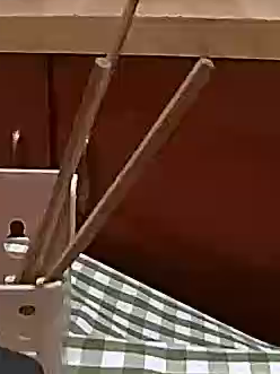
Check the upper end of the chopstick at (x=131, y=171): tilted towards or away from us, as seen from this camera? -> towards
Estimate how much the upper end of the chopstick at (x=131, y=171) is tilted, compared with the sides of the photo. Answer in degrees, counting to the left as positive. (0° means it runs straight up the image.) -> -36
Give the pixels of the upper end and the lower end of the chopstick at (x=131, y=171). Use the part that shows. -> (x=208, y=59) and (x=50, y=280)
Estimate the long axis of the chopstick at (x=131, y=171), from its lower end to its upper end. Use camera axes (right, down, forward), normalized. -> [0.53, -0.71, -0.46]
